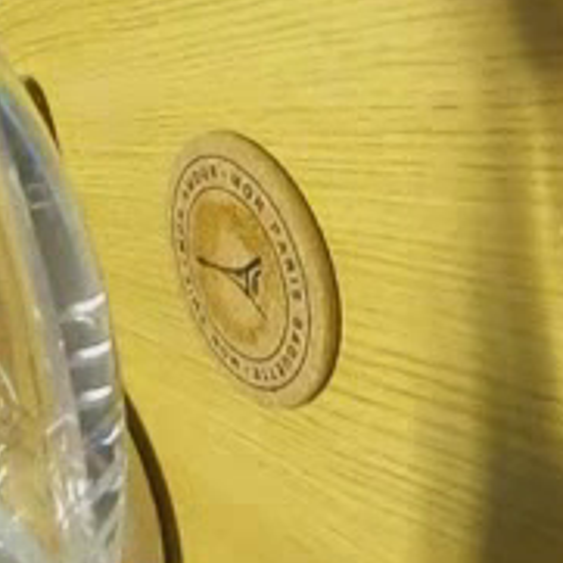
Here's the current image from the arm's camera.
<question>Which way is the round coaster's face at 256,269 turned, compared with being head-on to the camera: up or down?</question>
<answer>Down.</answer>
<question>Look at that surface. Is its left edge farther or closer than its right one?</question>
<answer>Farther.</answer>
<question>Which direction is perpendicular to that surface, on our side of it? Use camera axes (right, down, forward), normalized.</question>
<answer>[-0.86, 0.23, -0.46]</answer>
